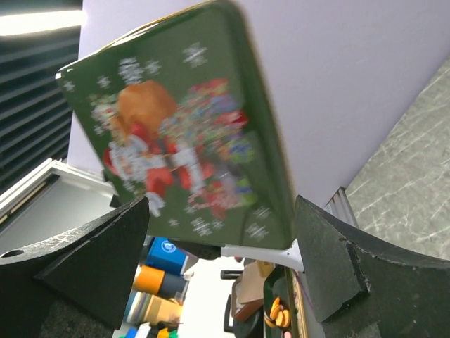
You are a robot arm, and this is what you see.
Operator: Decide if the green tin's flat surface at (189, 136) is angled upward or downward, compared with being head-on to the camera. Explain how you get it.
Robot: Normal (right, down, forward): x=-0.45, y=0.47, z=-0.76
Result: Down.
